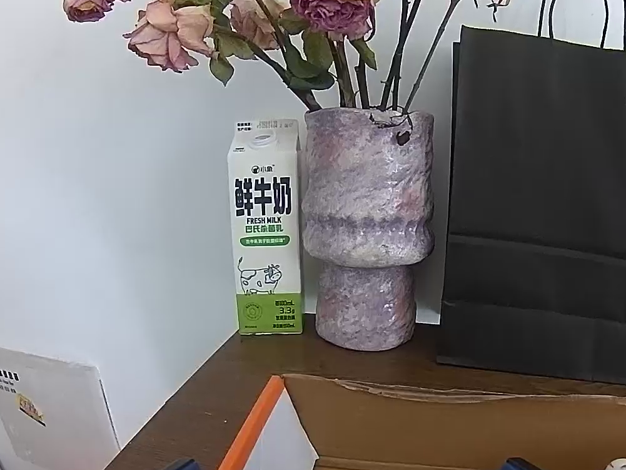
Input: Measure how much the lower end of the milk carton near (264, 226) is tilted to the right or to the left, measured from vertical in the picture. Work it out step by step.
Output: Ends: lower (269, 334); upper (263, 120)
Result: Right by 2°
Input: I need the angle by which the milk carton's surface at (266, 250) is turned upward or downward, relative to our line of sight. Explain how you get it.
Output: Normal (right, down, forward): x=-0.03, y=0.20, z=-0.98
Result: Down by 13°
